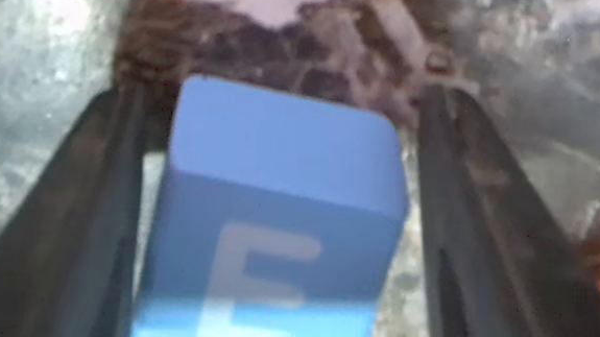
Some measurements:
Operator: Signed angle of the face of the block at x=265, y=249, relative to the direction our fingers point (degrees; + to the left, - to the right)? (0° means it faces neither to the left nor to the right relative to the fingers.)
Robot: -1
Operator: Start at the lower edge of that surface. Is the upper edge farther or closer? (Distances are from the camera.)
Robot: closer
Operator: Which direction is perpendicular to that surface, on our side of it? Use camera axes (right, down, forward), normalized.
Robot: (0.03, 0.65, -0.76)
